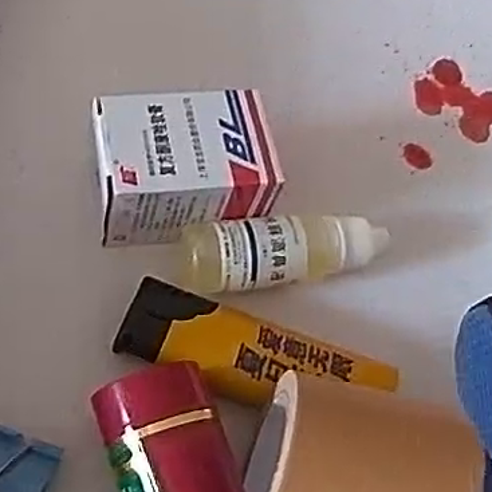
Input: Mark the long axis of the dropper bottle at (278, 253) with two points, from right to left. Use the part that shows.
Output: (389, 236) and (166, 267)
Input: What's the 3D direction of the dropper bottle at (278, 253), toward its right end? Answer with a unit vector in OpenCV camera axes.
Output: [0.94, -0.12, 0.31]
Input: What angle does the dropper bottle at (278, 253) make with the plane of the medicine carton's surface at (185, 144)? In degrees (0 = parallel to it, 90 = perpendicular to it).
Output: 0°.
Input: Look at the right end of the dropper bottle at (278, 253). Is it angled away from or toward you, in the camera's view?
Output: Away from me.
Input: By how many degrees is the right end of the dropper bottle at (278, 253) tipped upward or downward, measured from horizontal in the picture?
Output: Upward by 8°.
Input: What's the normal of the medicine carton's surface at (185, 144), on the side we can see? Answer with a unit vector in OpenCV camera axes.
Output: [0.23, -0.43, -0.87]
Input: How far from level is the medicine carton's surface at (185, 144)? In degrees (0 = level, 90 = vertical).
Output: 1°.
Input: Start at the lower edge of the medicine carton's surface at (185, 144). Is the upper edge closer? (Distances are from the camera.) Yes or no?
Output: No.
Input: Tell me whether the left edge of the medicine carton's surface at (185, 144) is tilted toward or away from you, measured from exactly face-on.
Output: Toward me.
